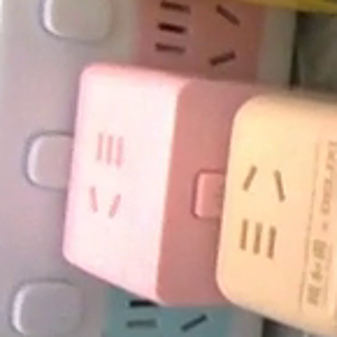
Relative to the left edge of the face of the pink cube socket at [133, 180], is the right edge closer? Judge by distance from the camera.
yes

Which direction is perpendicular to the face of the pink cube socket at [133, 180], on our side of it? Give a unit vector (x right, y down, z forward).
(-0.92, -0.05, -0.40)

